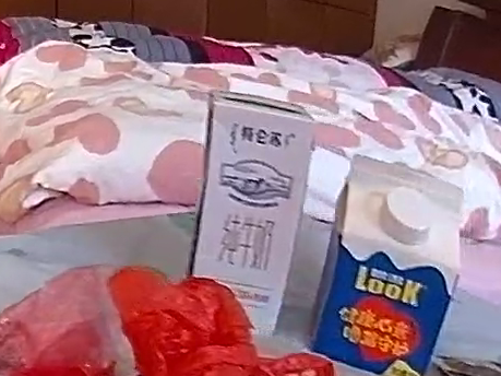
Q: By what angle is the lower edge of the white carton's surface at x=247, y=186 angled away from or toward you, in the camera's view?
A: 18 deg away
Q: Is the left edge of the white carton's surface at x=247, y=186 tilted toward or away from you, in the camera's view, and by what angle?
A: 5 deg toward
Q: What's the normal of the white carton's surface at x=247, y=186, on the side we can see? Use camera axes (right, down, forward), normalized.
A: (0.08, 0.31, -0.95)
